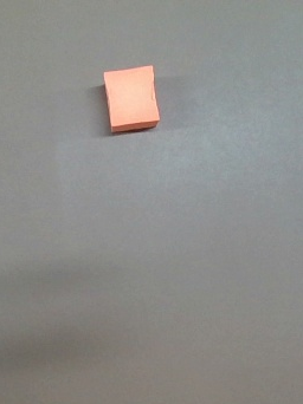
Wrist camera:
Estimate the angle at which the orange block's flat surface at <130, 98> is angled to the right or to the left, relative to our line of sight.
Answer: To the left by 5°.
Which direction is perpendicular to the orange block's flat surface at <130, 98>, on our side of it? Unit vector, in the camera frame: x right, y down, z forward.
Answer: (-0.05, 0.13, -0.99)
